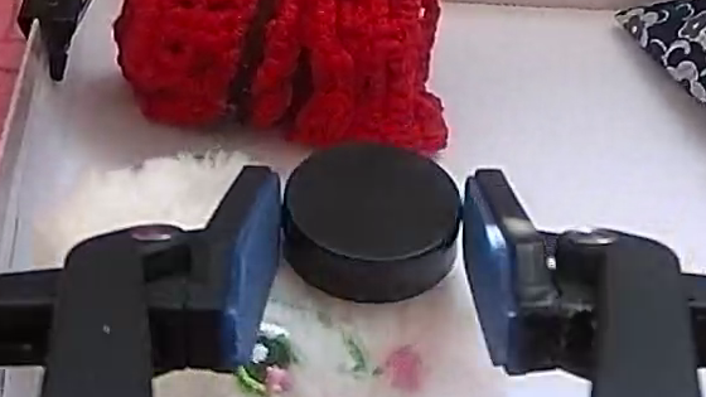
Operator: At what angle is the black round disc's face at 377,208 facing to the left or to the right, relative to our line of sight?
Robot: 7° right
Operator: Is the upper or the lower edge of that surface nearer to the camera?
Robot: Lower
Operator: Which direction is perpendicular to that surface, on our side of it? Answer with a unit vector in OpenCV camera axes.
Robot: [0.07, -0.66, -0.75]
